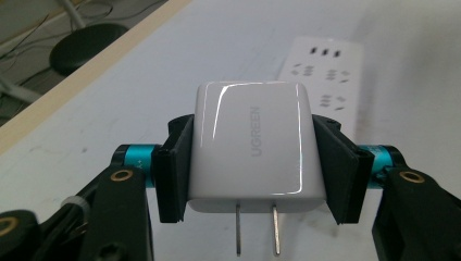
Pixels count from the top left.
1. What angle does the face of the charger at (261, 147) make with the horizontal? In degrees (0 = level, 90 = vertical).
10 deg.
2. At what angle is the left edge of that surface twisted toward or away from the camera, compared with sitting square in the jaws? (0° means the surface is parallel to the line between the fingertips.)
1 deg away.
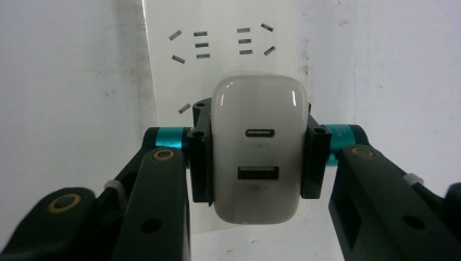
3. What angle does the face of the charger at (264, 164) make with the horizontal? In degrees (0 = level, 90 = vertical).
10 deg.
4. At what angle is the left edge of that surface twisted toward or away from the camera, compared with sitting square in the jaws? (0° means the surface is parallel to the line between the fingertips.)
2 deg toward.
